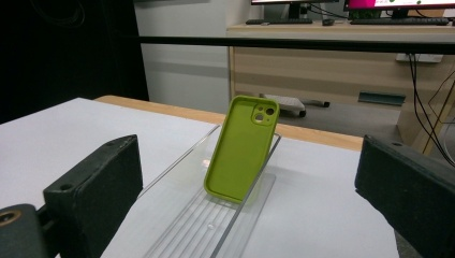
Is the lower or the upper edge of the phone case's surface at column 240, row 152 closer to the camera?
Lower.
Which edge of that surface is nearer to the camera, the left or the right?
Right.
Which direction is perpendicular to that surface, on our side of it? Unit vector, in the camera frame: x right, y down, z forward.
[-0.27, -0.38, -0.88]
